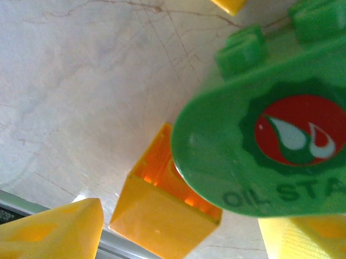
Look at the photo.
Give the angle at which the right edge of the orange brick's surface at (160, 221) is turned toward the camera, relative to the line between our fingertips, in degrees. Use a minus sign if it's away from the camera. 15
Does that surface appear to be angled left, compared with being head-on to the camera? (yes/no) Yes.
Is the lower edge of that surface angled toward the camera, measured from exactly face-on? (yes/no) No.
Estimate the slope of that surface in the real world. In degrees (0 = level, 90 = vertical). 10°.
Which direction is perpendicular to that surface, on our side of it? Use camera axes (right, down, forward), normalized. [-0.27, 0.40, -0.87]
